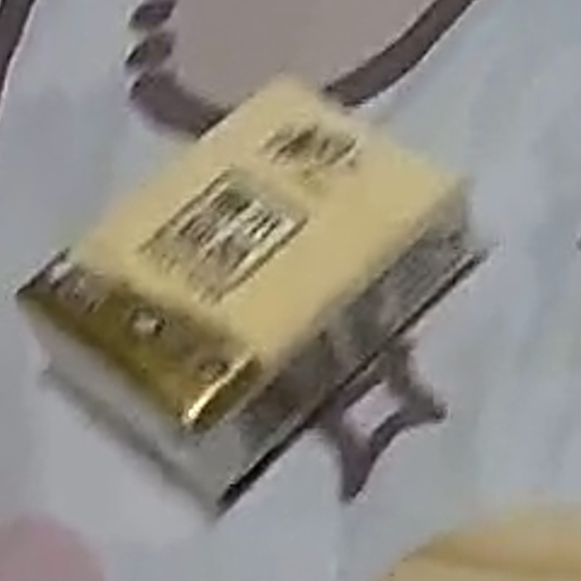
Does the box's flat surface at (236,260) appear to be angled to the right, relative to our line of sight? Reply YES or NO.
NO
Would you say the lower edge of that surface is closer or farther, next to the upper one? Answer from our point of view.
Closer.
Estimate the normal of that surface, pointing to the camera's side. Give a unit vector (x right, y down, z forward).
(-0.20, -0.62, -0.76)
